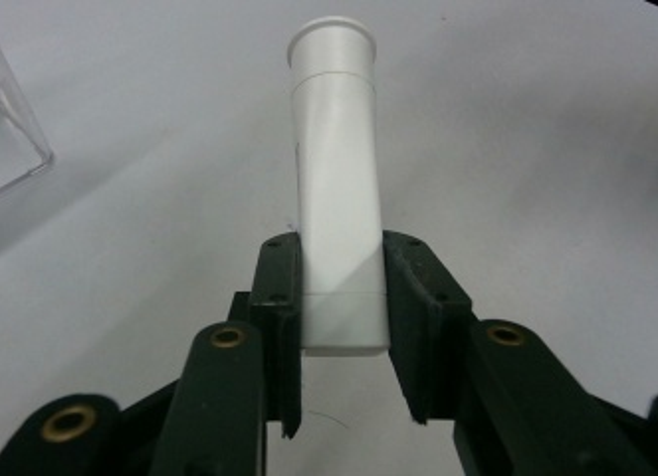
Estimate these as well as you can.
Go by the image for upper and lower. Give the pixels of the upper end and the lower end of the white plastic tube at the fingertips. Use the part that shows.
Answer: (x=326, y=18) and (x=347, y=354)
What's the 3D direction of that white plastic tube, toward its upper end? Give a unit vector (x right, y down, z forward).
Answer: x=-0.05, y=-0.95, z=0.32
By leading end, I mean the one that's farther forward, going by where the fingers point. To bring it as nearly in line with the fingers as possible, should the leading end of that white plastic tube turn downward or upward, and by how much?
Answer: Turn it 54 degrees downward.
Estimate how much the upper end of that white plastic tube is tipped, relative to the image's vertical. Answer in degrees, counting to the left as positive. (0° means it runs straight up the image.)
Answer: 4
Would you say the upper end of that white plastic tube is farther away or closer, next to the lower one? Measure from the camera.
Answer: Farther away.
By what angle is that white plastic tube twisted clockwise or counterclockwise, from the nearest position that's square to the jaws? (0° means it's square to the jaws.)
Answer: 2 degrees counterclockwise.
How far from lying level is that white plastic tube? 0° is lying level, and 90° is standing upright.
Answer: 13 degrees.
